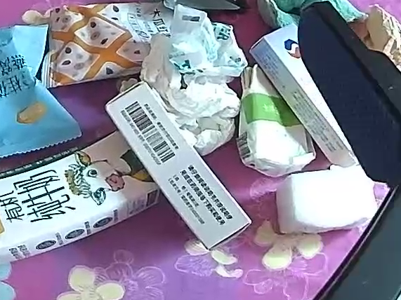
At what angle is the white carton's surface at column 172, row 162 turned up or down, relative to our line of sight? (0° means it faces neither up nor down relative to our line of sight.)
3° up
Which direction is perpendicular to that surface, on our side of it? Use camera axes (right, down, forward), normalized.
(0.02, -0.08, -1.00)
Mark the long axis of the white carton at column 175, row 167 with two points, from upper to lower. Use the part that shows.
column 121, row 93 and column 231, row 237
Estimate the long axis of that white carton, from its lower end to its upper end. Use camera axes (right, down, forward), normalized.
(-0.59, -0.80, 0.05)
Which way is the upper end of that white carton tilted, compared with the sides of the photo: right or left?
Left
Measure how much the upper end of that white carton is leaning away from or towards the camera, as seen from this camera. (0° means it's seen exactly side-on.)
3° away from the camera
